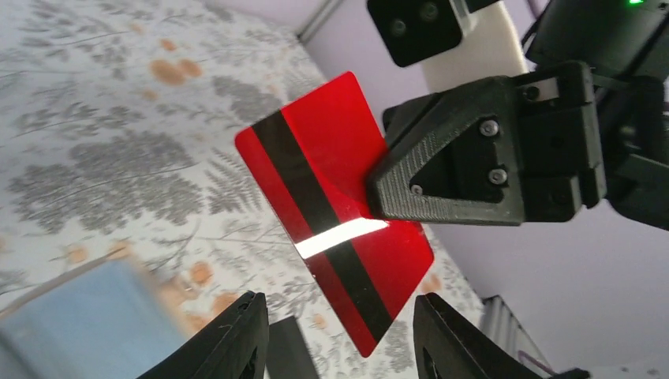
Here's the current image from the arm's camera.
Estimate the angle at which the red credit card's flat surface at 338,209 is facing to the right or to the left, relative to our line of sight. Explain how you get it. Normal (right, down, forward): (0.61, -0.06, -0.79)
Result: 38 degrees right.
